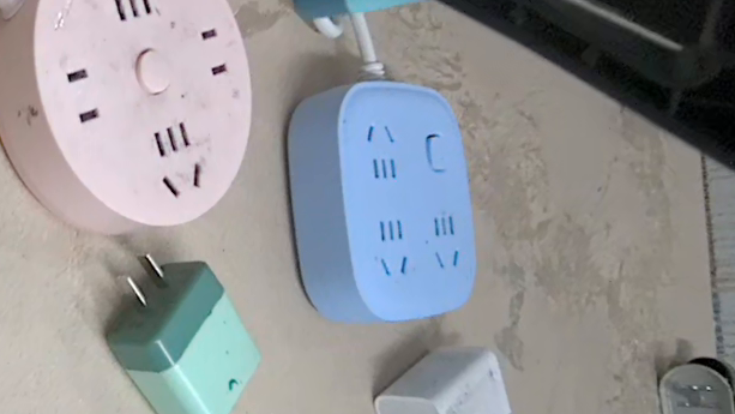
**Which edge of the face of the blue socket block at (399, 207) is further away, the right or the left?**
Right.

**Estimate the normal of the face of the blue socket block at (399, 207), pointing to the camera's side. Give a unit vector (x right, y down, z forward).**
[0.82, -0.12, -0.56]

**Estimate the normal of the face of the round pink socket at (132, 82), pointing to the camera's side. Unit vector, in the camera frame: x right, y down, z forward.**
[0.83, -0.12, -0.55]

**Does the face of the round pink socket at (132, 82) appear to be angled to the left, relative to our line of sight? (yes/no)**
No.

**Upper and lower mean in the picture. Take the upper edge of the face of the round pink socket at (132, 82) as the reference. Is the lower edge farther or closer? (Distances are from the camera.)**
Closer.

